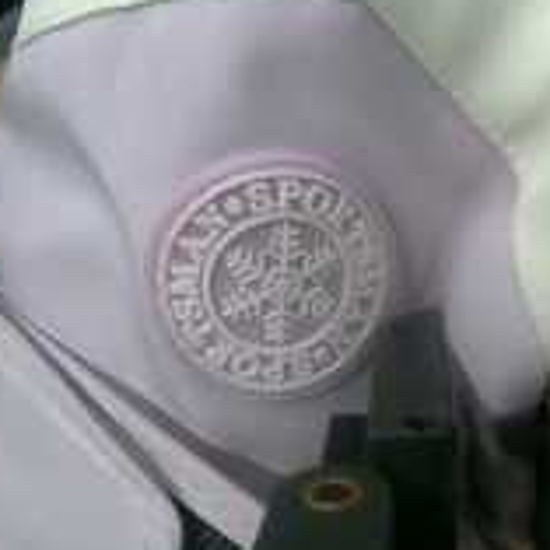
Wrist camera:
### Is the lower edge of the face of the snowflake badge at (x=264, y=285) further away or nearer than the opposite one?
Further away.

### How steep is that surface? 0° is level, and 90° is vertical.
52 degrees.

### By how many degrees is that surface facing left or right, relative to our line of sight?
Left by 1 degree.

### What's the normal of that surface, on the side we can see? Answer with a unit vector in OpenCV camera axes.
(0.00, 0.21, -0.98)

